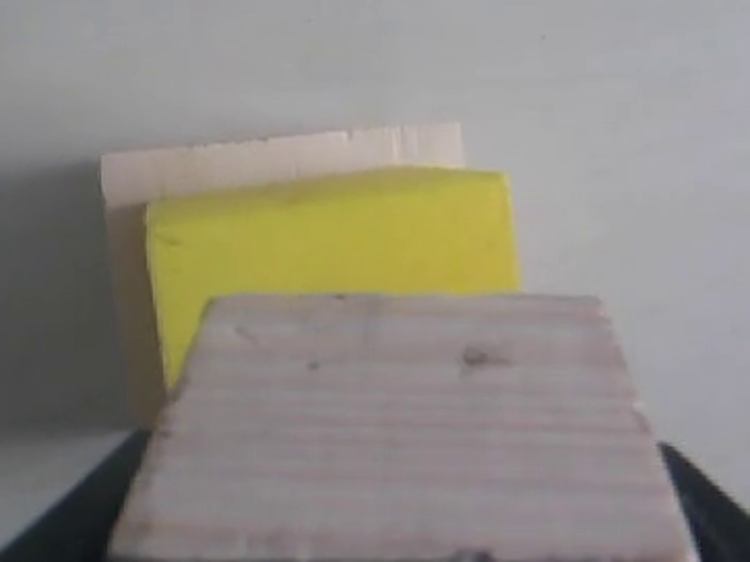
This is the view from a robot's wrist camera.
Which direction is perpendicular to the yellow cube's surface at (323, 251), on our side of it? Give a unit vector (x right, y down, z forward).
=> x=0.22, y=0.08, z=-0.97
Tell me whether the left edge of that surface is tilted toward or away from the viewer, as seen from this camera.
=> Toward the viewer
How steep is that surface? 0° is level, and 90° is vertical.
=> 2 deg
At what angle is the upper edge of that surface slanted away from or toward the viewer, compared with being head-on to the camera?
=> Toward the viewer by 3 deg
